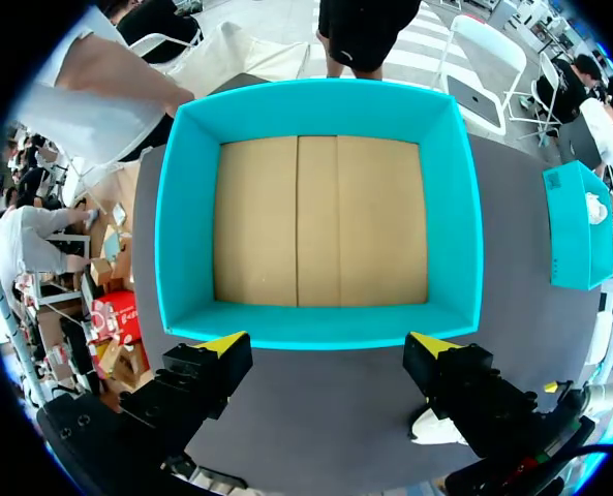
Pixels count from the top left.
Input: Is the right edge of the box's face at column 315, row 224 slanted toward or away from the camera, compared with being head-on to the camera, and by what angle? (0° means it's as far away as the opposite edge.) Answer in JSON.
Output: {"direction": "toward", "degrees": 3}
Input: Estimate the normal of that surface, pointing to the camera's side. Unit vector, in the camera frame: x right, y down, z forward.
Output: (-0.09, -0.02, -1.00)
